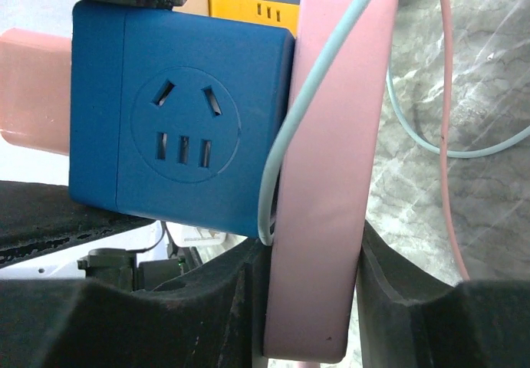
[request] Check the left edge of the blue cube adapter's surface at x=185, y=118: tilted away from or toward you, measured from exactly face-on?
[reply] Away
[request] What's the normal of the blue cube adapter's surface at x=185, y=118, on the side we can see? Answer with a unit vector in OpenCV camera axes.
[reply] x=-0.29, y=0.18, z=-0.94
